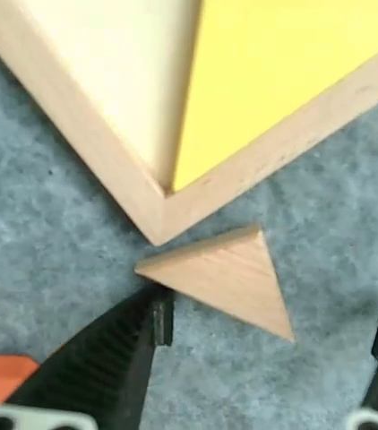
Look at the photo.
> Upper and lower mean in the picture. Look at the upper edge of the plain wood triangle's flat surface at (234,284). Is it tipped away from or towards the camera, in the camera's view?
Towards
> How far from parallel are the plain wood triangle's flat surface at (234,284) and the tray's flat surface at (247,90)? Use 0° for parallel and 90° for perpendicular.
2 degrees
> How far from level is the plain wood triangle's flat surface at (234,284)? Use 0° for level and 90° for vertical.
3 degrees
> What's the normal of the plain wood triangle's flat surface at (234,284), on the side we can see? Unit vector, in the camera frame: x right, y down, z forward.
[0.01, 0.39, -0.92]
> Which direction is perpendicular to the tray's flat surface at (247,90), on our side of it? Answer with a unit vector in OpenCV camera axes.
[0.02, 0.36, -0.93]
